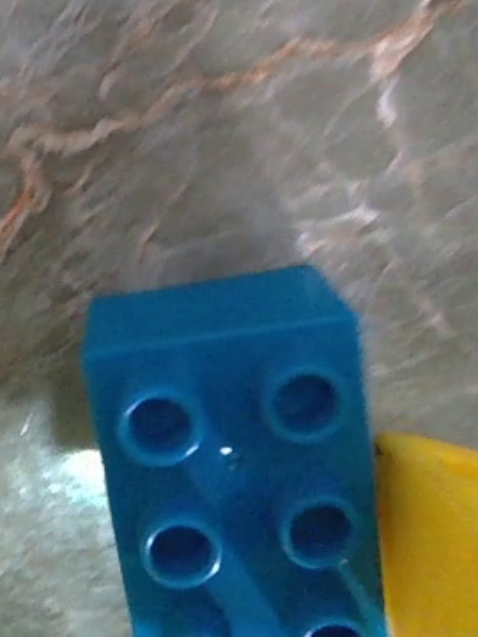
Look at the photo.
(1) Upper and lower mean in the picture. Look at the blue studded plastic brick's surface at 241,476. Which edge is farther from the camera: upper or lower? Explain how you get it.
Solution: Normal (right, down, forward): [0.12, 0.34, -0.93]
Result: lower
